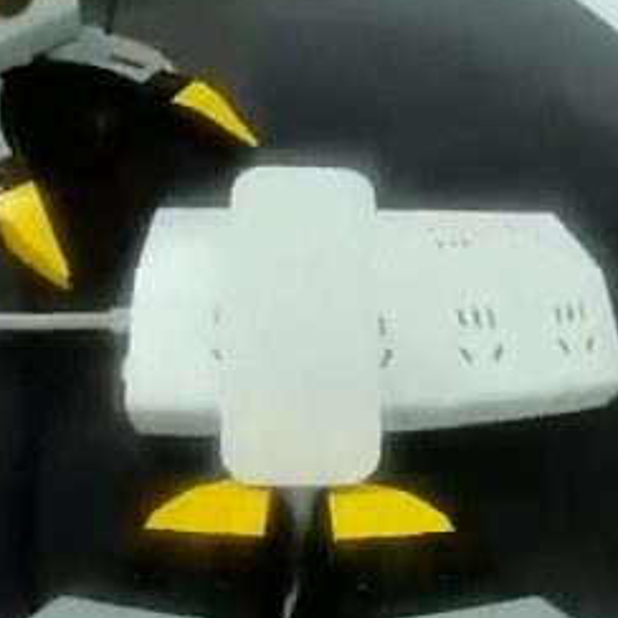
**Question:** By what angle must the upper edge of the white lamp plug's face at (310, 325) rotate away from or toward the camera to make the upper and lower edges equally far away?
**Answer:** Turn it toward the camera by 6 deg

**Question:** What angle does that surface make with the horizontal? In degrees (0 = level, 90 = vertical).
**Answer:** 29 deg

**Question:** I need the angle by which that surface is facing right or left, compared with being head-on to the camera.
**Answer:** 0 deg

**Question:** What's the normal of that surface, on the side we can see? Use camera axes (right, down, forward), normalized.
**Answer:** [-0.01, -0.14, -0.99]

